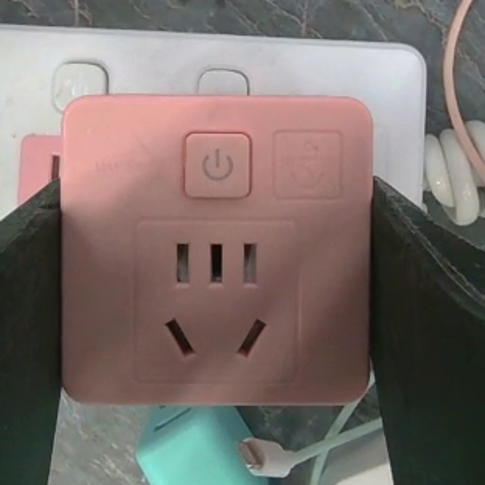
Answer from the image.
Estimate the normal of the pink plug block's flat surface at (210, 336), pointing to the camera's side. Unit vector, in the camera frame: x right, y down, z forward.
(0.07, 0.19, -0.98)
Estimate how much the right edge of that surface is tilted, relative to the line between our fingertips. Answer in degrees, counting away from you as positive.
3
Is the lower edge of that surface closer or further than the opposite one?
further
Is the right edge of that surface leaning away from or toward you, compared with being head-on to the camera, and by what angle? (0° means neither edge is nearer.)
away from me by 1 degree
